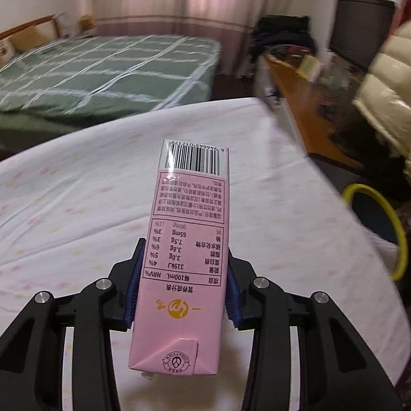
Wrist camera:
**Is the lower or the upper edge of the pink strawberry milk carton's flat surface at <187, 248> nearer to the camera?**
the lower edge

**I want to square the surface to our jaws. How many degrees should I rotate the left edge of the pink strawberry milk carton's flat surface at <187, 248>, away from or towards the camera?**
turn it 6° away from the camera

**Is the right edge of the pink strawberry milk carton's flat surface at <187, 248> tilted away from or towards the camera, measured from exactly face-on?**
away from the camera

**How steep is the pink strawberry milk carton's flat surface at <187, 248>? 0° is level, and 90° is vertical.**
9°

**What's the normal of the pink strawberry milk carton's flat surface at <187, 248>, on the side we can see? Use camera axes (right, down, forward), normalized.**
[0.23, -0.41, -0.88]

